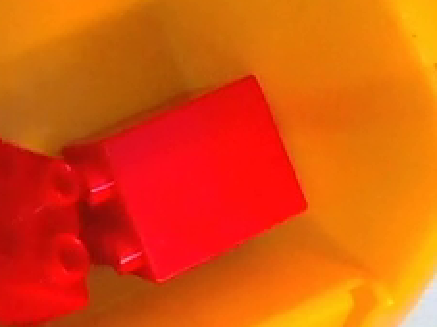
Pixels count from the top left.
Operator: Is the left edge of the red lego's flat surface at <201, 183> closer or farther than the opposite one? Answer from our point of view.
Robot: Closer.
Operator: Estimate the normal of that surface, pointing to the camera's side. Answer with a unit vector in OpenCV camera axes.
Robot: x=0.39, y=-0.08, z=-0.92
